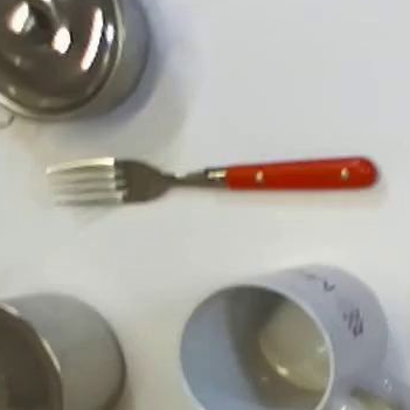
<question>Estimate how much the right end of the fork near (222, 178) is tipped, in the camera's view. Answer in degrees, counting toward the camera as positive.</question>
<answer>32</answer>
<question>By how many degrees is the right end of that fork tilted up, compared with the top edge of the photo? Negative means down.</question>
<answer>2</answer>
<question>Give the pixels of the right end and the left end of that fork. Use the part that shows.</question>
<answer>(377, 173) and (48, 185)</answer>
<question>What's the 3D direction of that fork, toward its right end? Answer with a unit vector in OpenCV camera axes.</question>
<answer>(0.84, -0.06, -0.54)</answer>
